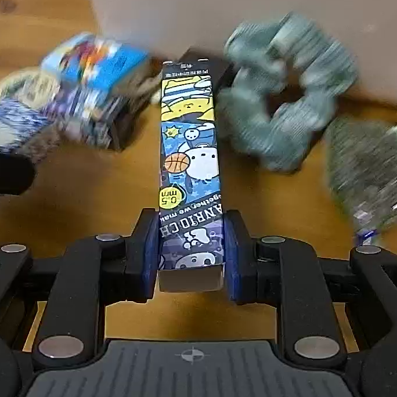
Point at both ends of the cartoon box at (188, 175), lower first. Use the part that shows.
(194, 291) and (183, 60)
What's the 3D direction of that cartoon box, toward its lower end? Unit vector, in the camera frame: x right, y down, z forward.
[0.05, 0.81, -0.58]
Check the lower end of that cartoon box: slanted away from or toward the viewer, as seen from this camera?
toward the viewer
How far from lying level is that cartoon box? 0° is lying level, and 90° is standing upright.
1 degree
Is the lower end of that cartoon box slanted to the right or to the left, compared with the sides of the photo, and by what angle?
3 degrees to the right
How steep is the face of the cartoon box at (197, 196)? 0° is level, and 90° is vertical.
3 degrees
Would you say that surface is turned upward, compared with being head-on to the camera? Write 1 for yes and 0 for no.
1
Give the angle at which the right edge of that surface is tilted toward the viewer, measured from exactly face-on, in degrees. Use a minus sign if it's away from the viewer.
6
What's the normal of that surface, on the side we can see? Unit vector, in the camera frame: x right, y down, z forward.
[-0.09, -0.58, -0.81]
